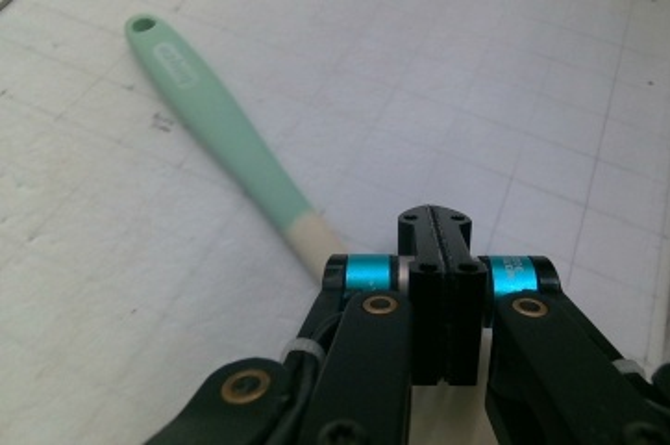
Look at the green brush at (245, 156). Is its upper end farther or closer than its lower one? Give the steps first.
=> Ends: upper (133, 16); lower (334, 266)
Axis, lower to upper (right, down, forward): [-0.59, -0.70, 0.39]
Result: Farther
